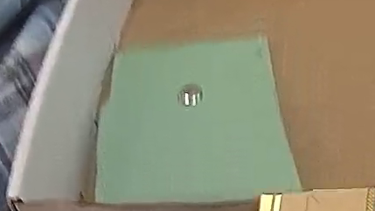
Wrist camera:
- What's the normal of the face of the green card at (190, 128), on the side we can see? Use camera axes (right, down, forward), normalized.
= x=-0.09, y=-0.76, z=-0.65
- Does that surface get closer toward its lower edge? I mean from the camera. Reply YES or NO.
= YES
